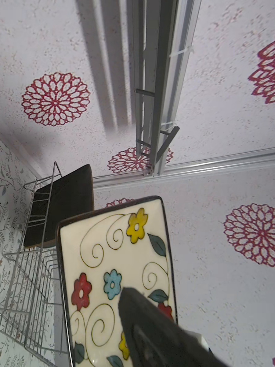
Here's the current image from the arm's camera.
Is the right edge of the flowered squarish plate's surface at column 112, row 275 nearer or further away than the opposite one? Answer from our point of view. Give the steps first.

Normal (right, down, forward): [0.70, -0.04, -0.71]
Result: Further away.

